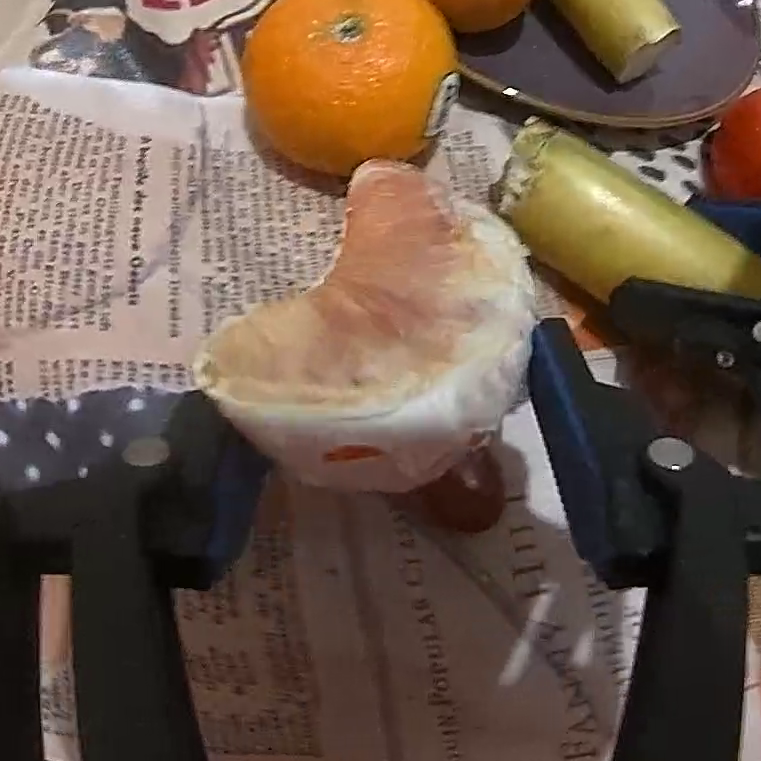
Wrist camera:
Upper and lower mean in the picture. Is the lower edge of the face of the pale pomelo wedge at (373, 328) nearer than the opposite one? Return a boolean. True
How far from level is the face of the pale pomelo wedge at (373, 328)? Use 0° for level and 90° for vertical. 28 deg
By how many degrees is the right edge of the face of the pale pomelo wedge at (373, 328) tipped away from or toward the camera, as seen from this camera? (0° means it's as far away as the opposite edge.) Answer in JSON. {"direction": "away", "degrees": 6}
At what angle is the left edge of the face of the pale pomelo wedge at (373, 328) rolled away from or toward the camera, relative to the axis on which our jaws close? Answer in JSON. {"direction": "toward", "degrees": 5}
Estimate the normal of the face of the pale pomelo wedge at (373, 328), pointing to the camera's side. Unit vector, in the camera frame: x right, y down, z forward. (0.07, -0.70, -0.71)
